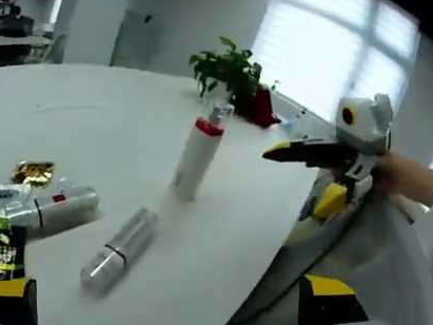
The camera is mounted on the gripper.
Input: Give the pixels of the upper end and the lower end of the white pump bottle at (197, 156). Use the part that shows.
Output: (214, 112) and (179, 199)
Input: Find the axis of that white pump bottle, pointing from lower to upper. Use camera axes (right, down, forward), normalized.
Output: [0.39, -0.84, -0.38]
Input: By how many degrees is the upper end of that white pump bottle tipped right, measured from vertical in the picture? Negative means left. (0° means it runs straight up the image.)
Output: 22
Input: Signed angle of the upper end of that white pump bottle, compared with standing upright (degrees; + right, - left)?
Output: -1
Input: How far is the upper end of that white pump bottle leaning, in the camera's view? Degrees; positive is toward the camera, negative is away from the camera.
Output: 24
